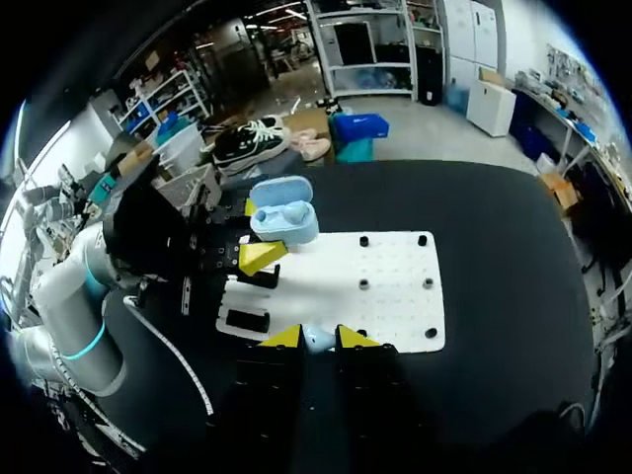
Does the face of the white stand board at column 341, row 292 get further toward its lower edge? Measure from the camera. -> No.
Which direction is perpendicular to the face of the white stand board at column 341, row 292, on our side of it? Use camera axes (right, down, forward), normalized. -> x=-0.22, y=-0.56, z=-0.80
